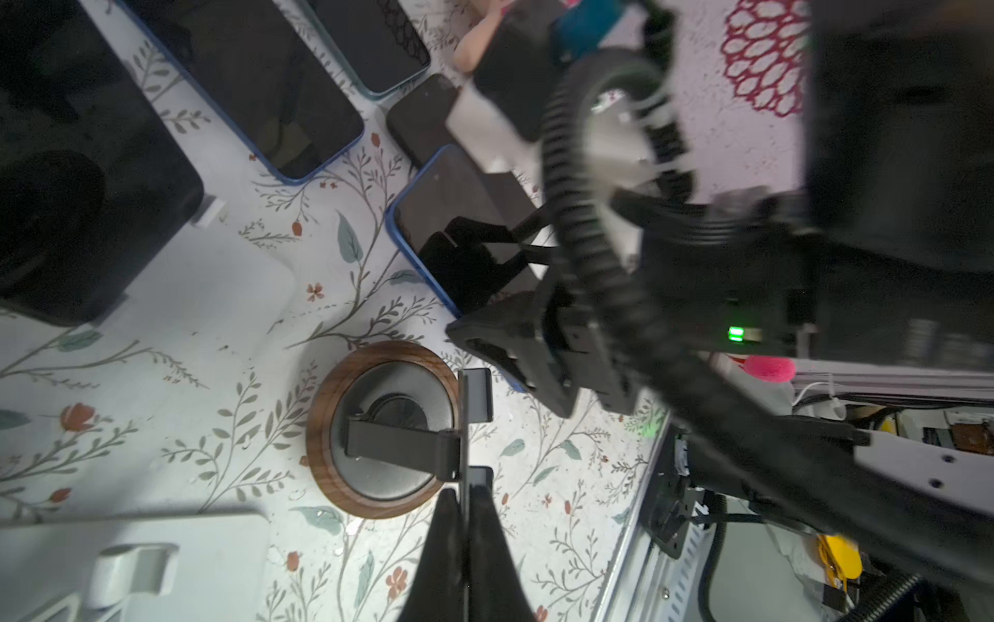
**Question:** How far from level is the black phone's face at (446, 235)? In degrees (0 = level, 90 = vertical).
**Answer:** 6 degrees

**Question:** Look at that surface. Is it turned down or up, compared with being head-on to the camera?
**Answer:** Up

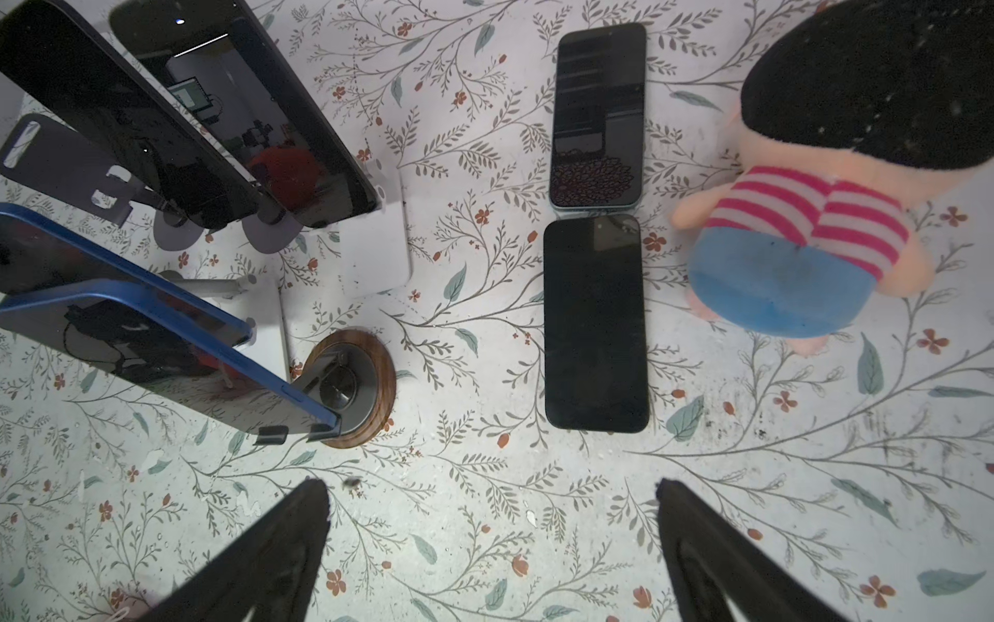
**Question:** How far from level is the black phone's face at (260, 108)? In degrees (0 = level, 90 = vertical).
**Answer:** 68 degrees

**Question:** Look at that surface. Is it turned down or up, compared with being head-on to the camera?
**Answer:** Down

